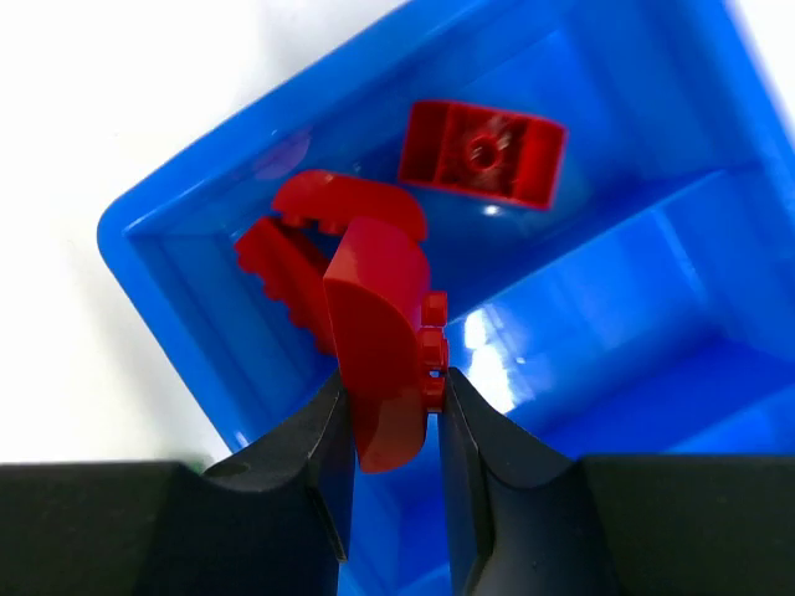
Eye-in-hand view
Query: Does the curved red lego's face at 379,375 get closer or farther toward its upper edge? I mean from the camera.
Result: closer
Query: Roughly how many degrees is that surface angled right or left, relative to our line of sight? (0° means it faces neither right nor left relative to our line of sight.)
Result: left by 11 deg
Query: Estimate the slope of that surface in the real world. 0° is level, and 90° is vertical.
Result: 21 deg
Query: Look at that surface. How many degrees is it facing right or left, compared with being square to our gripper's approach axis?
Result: left by 7 deg
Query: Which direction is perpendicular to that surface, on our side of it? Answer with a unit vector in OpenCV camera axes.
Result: [-0.12, 0.48, -0.87]
